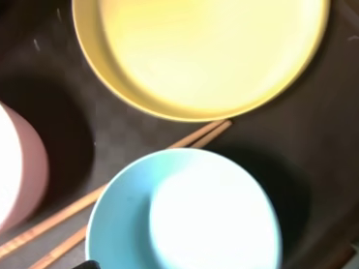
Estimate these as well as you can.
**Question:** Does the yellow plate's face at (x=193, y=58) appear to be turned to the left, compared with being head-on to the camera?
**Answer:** yes

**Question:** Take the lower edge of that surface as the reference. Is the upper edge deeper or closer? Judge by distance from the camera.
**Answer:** deeper

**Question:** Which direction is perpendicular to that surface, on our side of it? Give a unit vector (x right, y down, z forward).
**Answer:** (-0.23, -0.17, -0.96)

